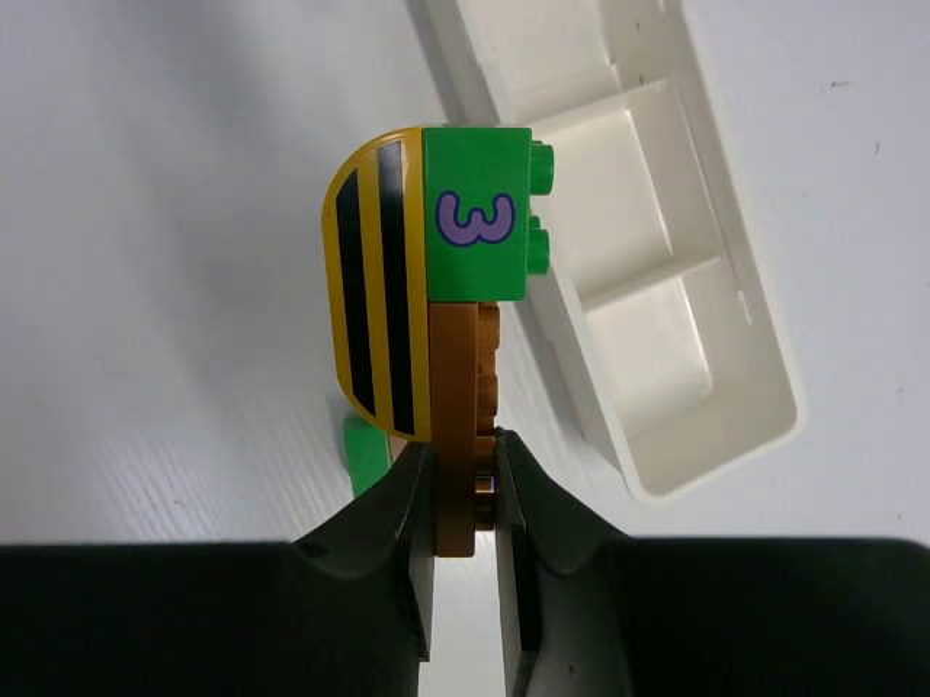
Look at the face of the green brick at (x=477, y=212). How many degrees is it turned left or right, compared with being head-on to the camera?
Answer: Right by 2 degrees.
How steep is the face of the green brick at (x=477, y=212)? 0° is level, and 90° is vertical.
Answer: 20 degrees.
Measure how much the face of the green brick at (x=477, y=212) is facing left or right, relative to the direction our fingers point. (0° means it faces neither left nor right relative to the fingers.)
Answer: Right by 2 degrees.
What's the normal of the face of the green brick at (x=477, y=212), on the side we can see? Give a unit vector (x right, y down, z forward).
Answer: [0.02, 0.36, -0.93]
